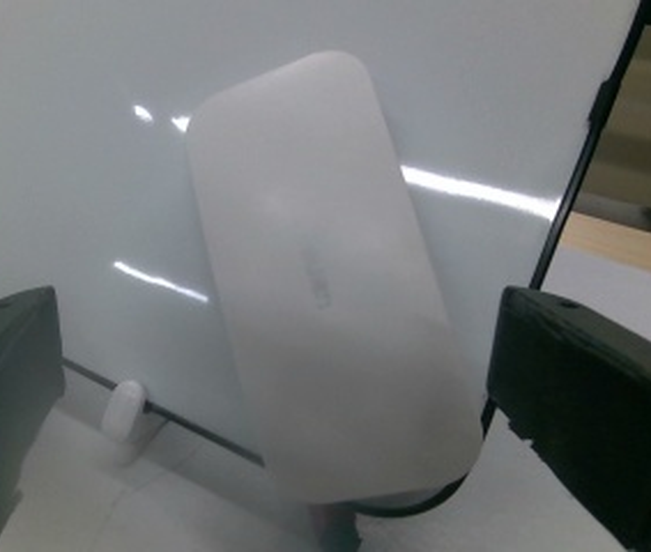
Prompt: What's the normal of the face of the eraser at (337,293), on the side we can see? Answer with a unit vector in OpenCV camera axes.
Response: (-0.14, -0.04, -0.99)

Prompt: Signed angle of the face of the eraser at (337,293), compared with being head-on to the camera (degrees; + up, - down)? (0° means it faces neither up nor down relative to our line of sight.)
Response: 0

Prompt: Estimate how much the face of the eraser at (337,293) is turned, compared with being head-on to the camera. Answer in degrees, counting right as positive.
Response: -7

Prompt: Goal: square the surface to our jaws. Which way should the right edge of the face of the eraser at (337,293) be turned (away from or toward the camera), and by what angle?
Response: turn it 19 deg away from the camera

